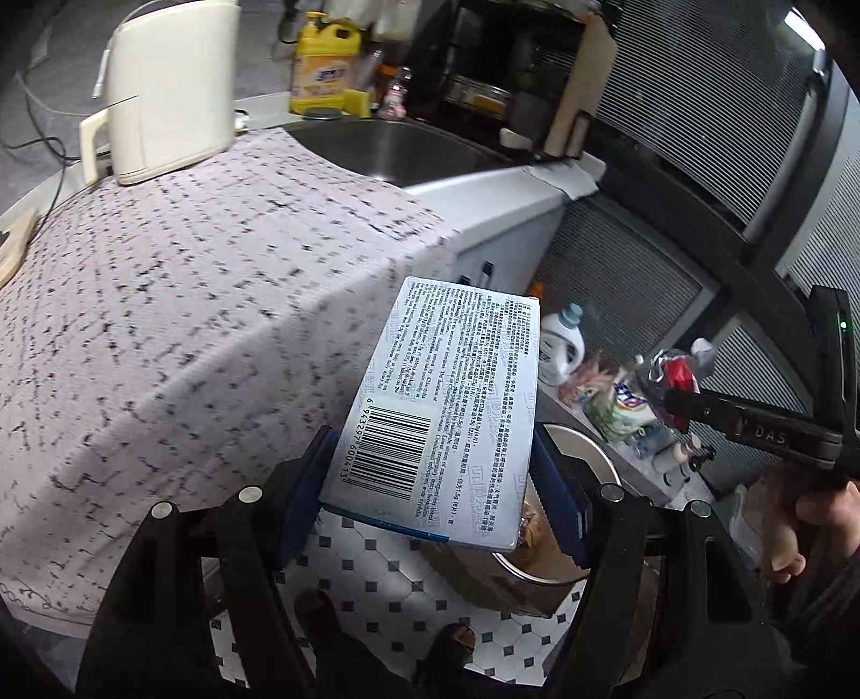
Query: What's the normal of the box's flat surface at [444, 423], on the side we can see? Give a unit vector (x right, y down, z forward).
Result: [0.04, -0.58, -0.82]
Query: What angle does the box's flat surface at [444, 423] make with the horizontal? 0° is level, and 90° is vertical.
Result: 10 deg
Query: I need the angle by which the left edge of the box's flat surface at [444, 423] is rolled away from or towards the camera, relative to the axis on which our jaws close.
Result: 1 deg towards the camera
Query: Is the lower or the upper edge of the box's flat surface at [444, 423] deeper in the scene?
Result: the upper edge
